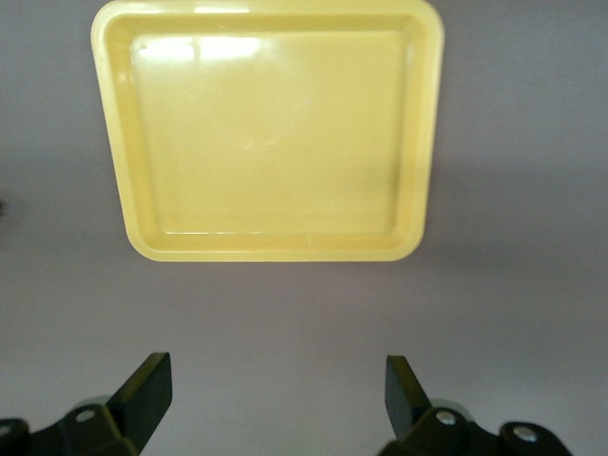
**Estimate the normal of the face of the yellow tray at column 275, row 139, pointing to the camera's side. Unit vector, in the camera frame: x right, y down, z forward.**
[-0.02, 0.33, -0.94]

